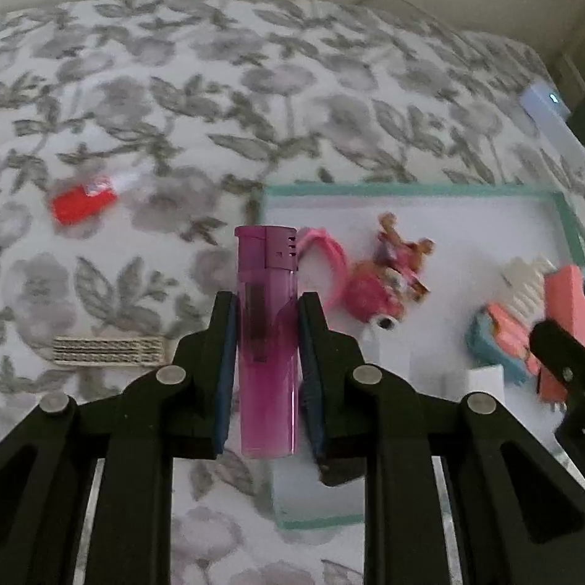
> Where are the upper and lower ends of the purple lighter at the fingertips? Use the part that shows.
264,225 and 272,458
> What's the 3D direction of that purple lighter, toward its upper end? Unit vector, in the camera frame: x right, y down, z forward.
(-0.04, -0.99, -0.12)
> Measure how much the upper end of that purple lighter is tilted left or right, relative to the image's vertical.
2 deg left
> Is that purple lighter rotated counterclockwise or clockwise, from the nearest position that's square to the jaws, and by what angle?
3 deg counterclockwise
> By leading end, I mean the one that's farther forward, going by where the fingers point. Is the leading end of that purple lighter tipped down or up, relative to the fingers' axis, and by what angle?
68 deg up
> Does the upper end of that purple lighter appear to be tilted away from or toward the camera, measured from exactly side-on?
toward the camera
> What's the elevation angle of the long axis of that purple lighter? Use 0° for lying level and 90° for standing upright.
21 deg
